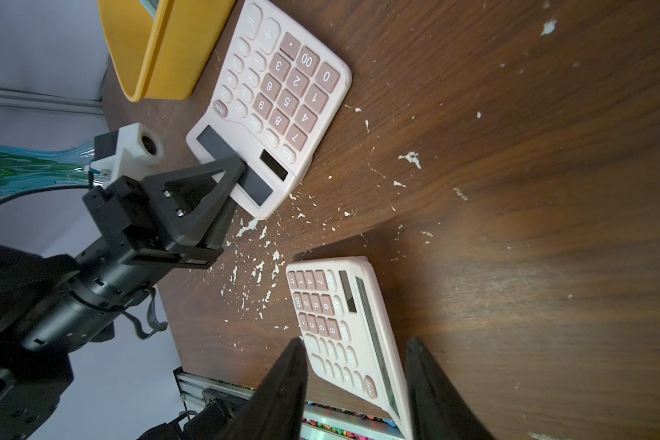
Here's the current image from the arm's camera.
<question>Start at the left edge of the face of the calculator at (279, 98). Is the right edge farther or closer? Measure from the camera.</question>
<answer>closer</answer>
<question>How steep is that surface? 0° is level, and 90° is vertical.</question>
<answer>11 deg</answer>
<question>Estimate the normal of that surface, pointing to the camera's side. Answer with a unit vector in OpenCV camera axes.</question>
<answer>(-0.52, 0.14, -0.84)</answer>
